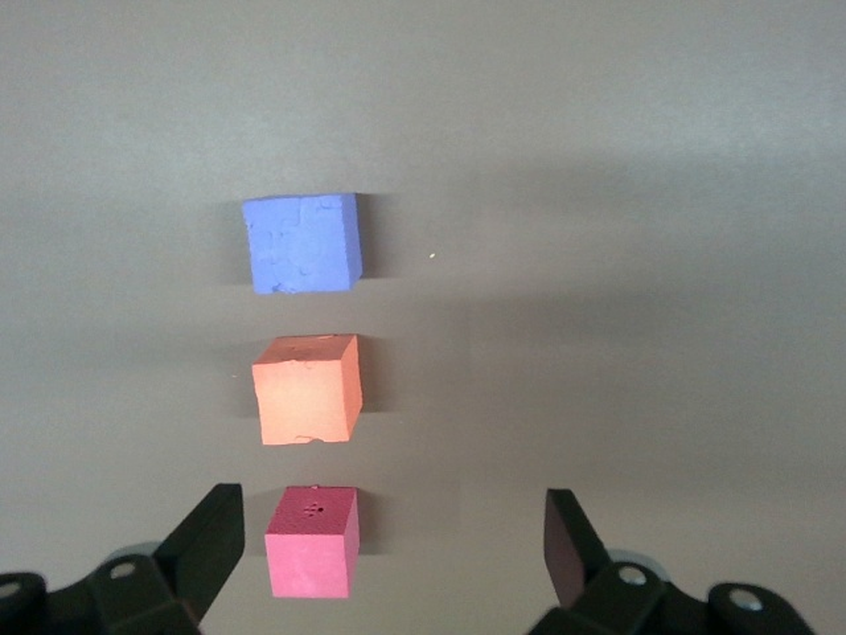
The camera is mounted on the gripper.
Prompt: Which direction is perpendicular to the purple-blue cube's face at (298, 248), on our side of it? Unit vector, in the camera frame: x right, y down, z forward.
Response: [-0.01, 0.28, -0.96]

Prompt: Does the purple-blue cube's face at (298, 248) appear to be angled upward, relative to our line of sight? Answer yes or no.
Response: no

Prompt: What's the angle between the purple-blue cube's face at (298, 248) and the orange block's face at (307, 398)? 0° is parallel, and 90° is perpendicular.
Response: 2°

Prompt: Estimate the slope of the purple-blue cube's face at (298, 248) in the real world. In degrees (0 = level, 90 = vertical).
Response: 1°

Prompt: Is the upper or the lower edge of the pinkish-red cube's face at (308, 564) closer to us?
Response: upper

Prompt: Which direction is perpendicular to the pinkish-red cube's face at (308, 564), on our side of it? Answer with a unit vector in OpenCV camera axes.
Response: [-0.04, 0.26, -0.97]

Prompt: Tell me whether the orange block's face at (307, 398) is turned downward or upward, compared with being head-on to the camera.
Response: down

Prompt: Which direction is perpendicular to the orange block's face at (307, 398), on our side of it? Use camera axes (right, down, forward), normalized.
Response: [-0.02, 0.24, -0.97]

